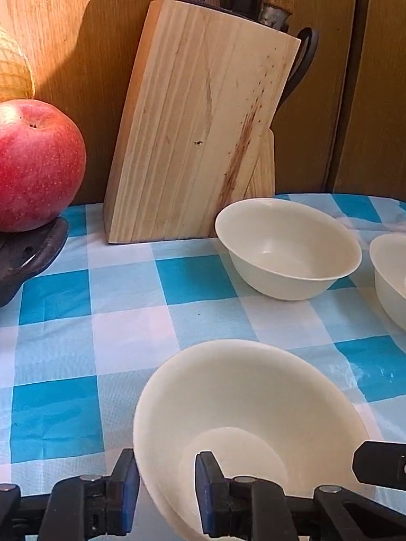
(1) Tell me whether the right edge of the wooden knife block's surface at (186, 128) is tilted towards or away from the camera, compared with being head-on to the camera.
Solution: Away from the camera
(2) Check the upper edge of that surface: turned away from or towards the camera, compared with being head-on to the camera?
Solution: Towards the camera
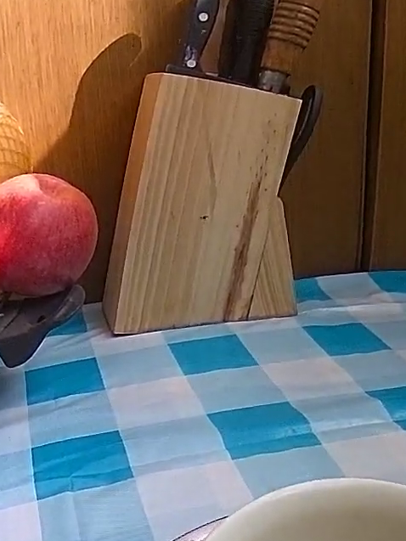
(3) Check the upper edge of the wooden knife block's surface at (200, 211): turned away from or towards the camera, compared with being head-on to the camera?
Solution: Towards the camera
